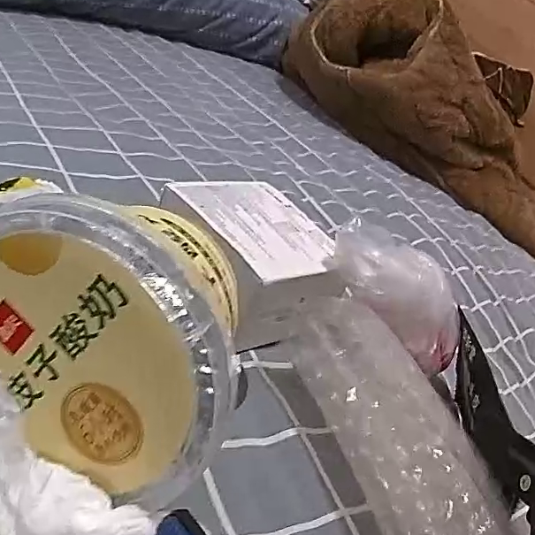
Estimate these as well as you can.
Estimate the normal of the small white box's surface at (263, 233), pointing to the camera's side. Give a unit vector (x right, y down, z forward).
x=0.40, y=-0.77, z=-0.49
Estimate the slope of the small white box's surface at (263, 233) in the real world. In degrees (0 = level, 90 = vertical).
4 degrees
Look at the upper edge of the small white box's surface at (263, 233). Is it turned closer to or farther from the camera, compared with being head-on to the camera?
farther
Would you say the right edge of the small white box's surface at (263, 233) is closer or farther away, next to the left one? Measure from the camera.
farther away
